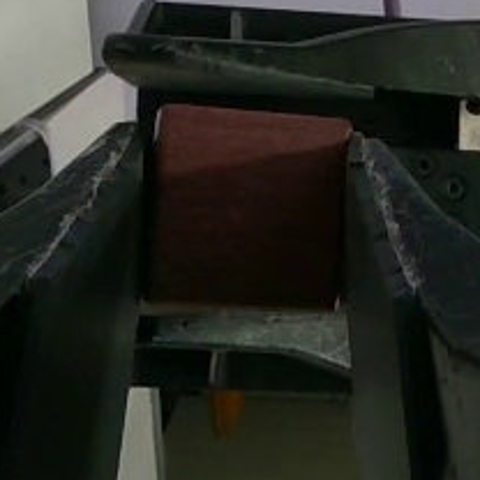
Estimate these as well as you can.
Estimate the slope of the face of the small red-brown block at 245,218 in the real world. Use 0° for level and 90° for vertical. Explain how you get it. Normal (right, down, forward): (-0.04, -0.01, -1.00)
Up: (0.98, 0.02, -0.18)
Result: 82 degrees
